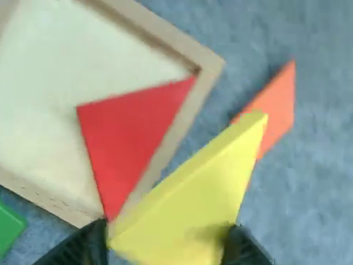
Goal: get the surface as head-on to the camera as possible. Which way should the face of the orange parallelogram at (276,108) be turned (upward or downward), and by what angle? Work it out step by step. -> Normal (right, down, forward): (0.21, -0.01, -0.98)
Result: turn it down by 4 degrees
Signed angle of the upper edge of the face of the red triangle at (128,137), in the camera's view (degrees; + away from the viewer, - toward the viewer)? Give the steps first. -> Normal (right, down, forward): (0.20, -0.02, -0.98)
Result: 0
